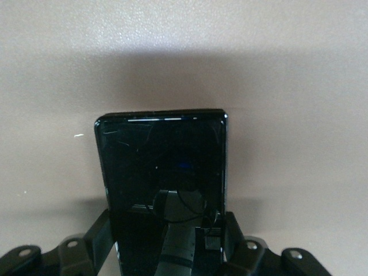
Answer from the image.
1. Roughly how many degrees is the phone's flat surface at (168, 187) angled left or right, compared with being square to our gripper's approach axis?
3 degrees left.
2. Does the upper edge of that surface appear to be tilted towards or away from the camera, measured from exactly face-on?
Towards.
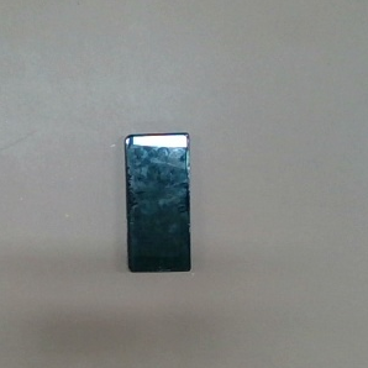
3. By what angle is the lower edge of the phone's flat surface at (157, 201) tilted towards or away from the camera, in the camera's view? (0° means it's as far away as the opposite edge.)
4 degrees away.
